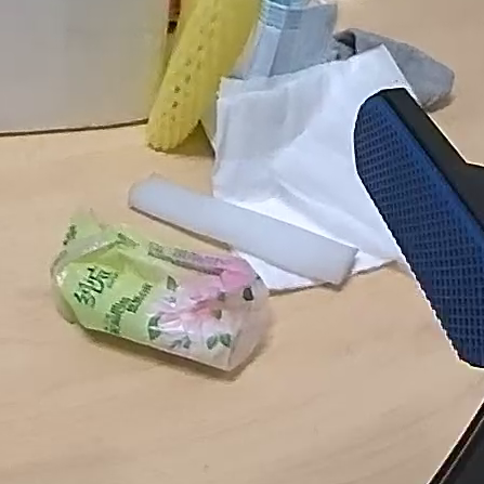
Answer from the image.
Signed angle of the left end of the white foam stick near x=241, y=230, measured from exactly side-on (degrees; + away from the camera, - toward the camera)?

12

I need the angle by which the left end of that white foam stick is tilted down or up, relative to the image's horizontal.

up by 21°

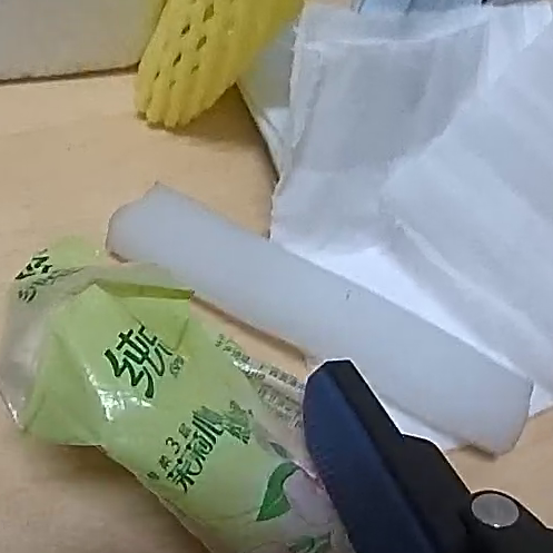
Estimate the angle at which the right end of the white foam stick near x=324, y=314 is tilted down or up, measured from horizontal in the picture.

down by 29°

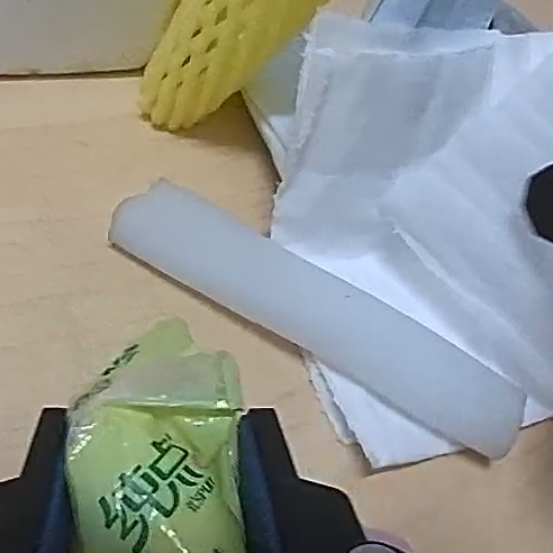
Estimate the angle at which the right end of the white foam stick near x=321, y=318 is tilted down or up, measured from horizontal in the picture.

down by 31°

